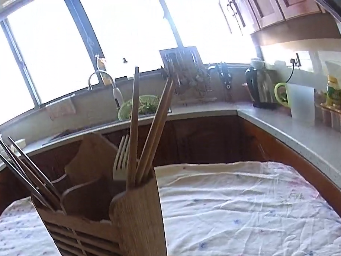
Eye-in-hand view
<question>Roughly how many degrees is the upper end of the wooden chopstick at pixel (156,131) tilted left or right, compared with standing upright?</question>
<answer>Right by 31 deg.</answer>
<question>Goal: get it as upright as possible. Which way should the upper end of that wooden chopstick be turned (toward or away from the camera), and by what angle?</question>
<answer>Turn it toward the camera by 7 deg.</answer>
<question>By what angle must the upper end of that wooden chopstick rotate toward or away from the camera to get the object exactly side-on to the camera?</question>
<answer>Turn it away from the camera by 5 deg.</answer>
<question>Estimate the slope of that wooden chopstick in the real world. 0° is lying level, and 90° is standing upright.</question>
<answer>58 deg.</answer>
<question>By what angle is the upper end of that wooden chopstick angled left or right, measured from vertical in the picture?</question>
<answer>Right by 19 deg.</answer>
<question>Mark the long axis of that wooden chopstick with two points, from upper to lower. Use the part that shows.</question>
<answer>(173,78) and (137,185)</answer>
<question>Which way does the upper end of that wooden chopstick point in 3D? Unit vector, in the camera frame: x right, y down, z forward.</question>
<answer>[0.35, -0.94, -0.04]</answer>
